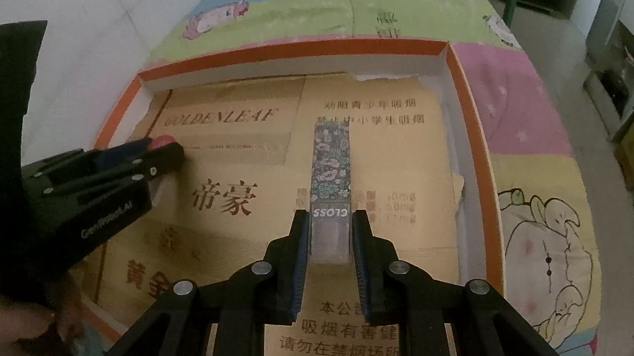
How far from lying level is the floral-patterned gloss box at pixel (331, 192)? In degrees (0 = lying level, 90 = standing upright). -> 1°
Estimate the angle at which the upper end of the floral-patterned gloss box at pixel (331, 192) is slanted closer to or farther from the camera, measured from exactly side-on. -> farther by 25°
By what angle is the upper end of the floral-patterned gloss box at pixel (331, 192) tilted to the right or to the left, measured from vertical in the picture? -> right by 1°
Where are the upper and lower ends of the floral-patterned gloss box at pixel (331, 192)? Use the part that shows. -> (332, 120) and (330, 263)
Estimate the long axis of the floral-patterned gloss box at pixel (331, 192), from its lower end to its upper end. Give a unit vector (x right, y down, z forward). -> x=0.04, y=-0.90, z=0.44
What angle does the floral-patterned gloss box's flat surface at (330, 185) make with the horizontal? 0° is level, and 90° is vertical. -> 3°
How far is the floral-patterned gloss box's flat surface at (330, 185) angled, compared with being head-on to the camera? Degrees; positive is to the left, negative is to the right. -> 5
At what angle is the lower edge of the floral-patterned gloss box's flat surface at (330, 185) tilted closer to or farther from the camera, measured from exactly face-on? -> closer by 24°
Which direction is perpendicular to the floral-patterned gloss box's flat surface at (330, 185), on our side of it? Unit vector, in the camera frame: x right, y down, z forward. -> x=-0.12, y=-0.44, z=-0.89
